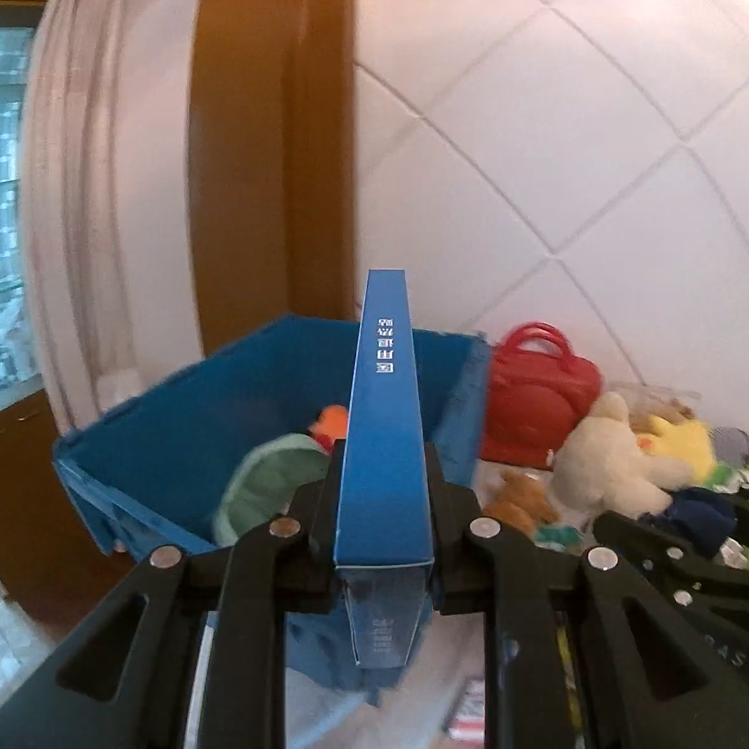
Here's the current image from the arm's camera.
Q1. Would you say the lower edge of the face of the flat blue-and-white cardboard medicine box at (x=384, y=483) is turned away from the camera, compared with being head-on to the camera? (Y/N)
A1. N

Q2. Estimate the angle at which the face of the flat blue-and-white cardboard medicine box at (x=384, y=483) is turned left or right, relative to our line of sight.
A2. 2° right

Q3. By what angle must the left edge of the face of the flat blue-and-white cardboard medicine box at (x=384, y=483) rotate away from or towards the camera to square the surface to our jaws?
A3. 0°

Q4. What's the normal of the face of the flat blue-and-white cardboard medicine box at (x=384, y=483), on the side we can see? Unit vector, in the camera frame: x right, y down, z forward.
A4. x=0.01, y=-0.82, z=-0.57

